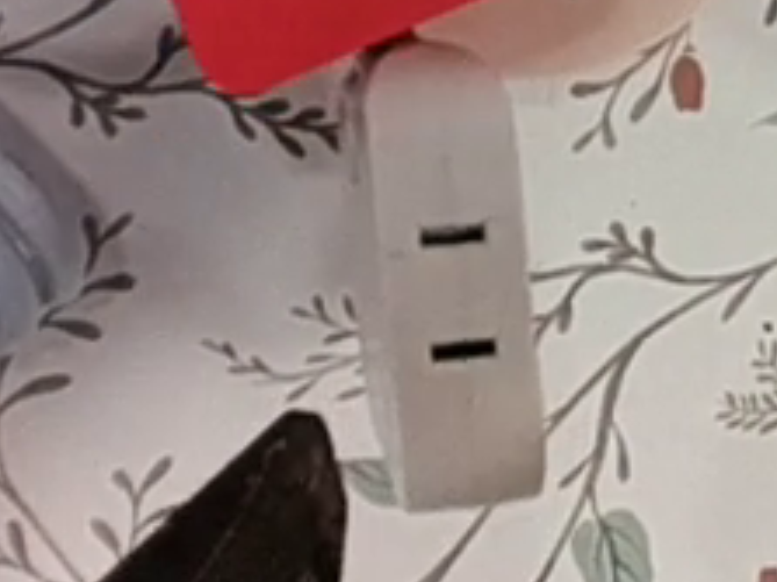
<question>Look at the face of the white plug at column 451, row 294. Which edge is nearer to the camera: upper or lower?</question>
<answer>upper</answer>
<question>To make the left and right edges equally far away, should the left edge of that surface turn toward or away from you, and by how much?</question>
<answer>turn it away from me by 7°</answer>
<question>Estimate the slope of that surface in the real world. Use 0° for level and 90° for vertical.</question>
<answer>3°</answer>
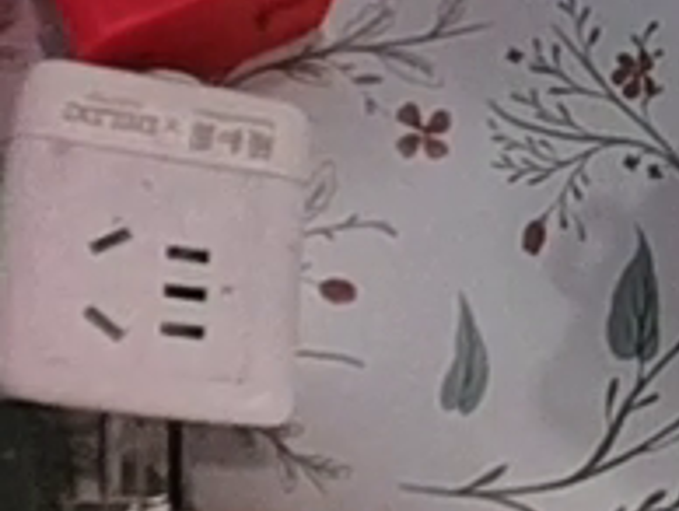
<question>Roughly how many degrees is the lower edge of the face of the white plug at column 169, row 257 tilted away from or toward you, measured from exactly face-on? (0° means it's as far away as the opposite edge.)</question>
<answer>toward by 6°</answer>
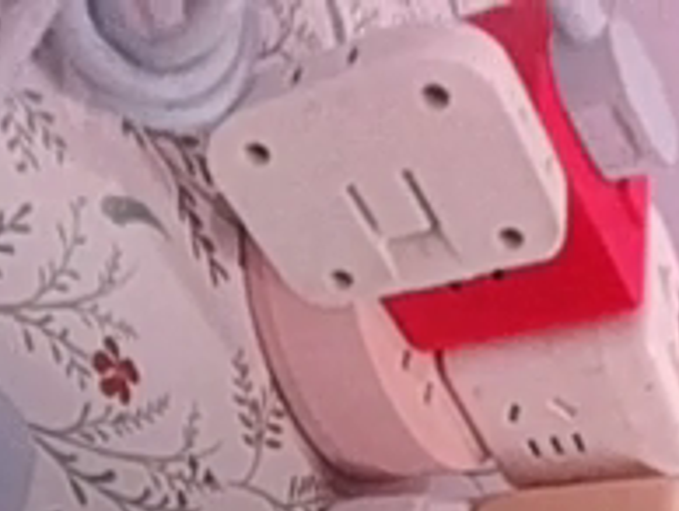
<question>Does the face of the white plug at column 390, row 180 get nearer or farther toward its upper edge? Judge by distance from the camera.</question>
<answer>nearer</answer>
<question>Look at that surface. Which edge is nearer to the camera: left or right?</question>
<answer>right</answer>
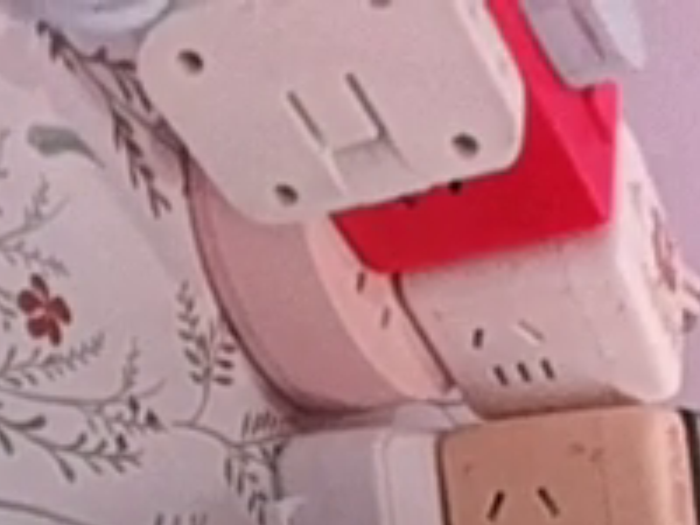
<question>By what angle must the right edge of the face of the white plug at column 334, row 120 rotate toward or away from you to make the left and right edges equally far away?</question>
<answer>turn it away from me by 11°</answer>
